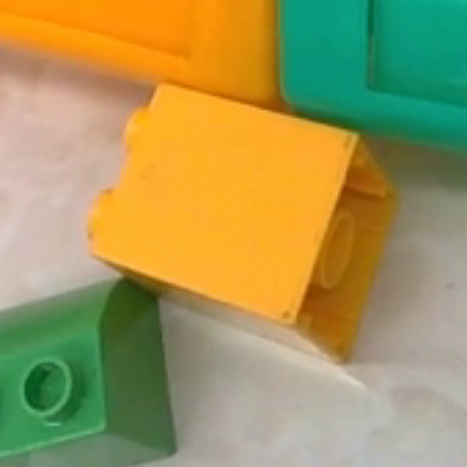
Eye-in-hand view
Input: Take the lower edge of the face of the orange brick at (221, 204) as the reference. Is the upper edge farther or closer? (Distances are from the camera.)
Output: farther
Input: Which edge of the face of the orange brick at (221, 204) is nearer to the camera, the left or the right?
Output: right
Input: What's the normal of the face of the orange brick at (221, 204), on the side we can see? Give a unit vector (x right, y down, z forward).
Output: [-0.33, -0.27, -0.91]
